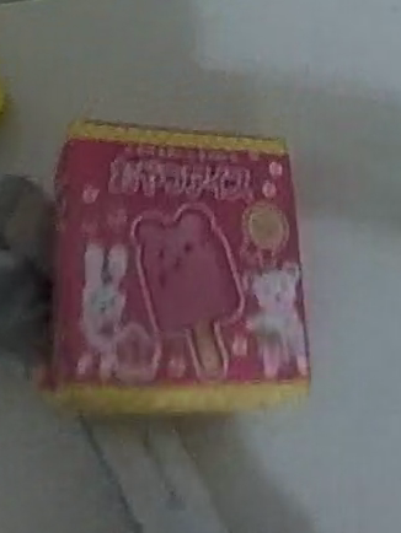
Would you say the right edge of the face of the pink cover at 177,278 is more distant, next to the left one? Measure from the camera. Yes.
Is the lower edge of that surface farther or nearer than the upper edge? Nearer.
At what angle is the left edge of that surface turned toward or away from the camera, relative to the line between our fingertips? Toward the camera by 16 degrees.
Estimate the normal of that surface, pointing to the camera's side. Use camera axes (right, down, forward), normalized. (0.29, -0.26, -0.92)
